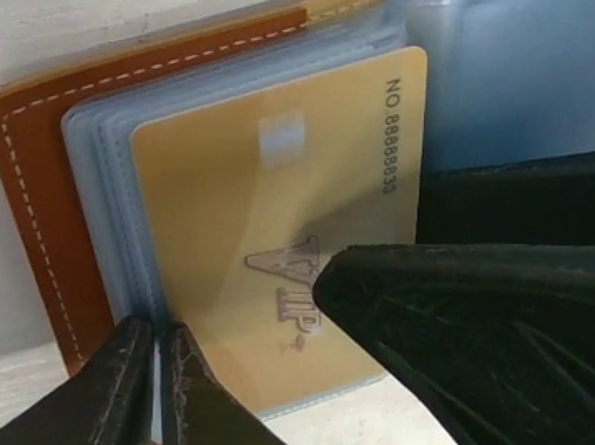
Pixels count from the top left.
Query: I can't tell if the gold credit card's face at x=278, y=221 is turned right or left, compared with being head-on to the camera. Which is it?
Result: right
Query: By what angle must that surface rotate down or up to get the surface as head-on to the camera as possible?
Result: turn it up by 33 deg
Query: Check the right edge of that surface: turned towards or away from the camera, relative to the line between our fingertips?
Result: away from the camera
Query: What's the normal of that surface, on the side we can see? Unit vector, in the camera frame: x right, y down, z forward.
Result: x=0.37, y=0.52, z=-0.77
